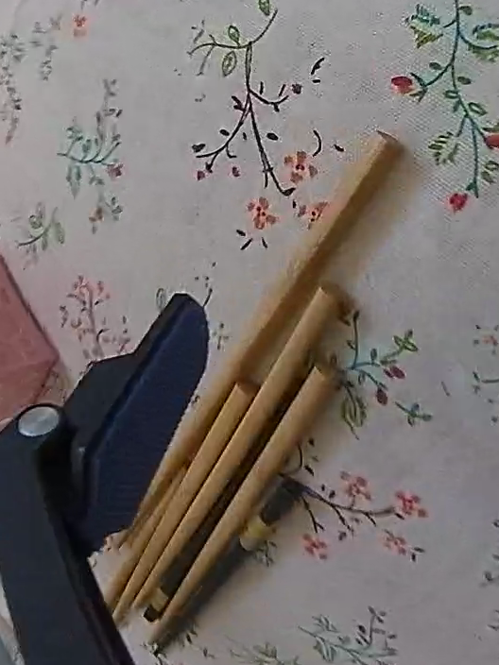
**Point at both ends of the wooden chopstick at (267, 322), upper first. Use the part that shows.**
(393, 138) and (144, 503)

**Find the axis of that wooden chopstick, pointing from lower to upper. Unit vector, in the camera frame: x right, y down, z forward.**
(0.45, -0.67, -0.59)

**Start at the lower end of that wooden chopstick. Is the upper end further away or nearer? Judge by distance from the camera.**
nearer

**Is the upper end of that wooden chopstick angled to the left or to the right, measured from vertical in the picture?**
to the right

